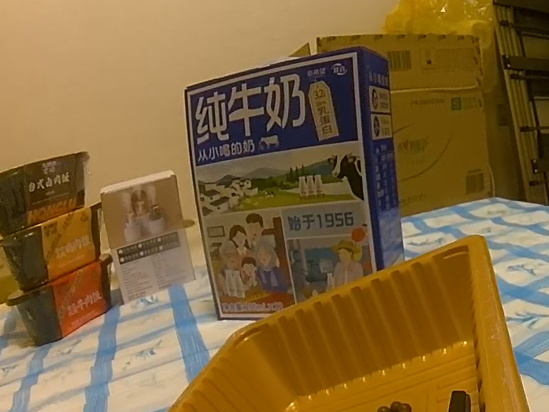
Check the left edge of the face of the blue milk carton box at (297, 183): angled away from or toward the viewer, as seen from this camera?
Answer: away
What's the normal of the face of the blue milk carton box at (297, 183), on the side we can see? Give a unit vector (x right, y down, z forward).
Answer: [-0.49, 0.17, -0.86]
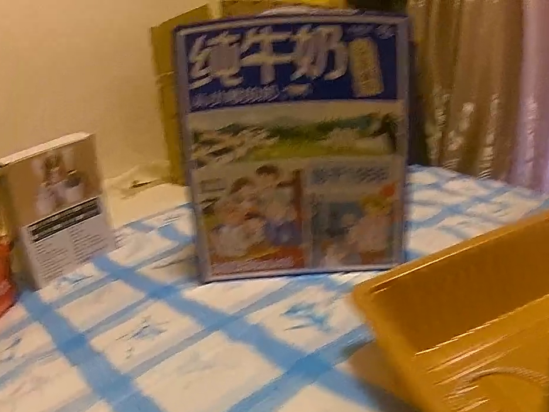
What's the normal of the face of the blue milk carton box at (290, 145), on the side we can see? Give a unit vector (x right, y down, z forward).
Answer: [-0.02, 0.25, -0.97]
